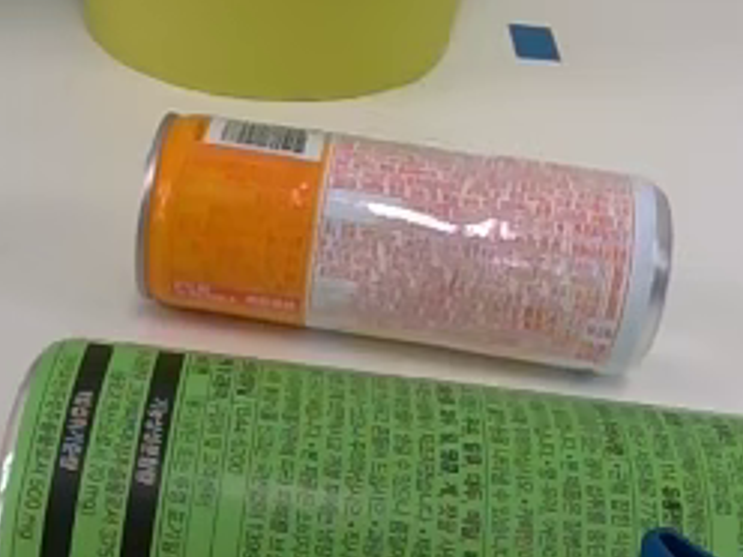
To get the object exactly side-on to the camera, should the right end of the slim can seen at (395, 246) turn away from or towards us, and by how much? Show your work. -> Ends: right (667, 283); left (140, 212)
Axis, left to right (right, down, forward): x=0.99, y=0.14, z=0.01
Result: turn it 1 degree towards us
